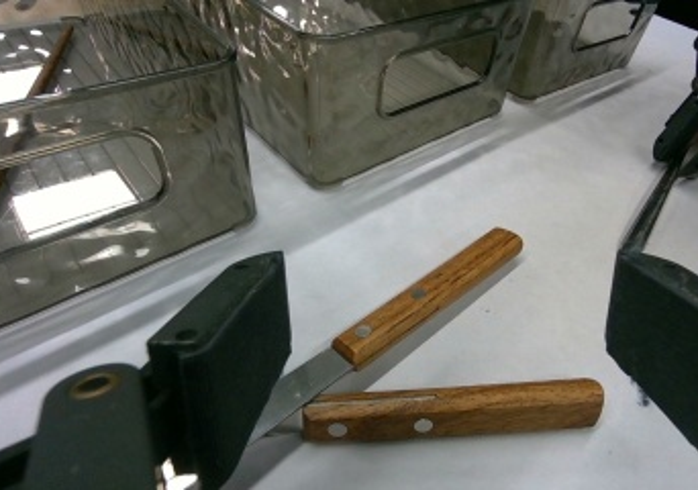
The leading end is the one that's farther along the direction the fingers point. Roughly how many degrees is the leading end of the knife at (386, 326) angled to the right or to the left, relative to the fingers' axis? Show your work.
Ends: right (516, 233); left (241, 429)
Axis, left to right (right, down, forward): [0.79, -0.44, 0.43]
Fingers: [0.14, -0.30, 0.94]
Result: to the right by 48 degrees

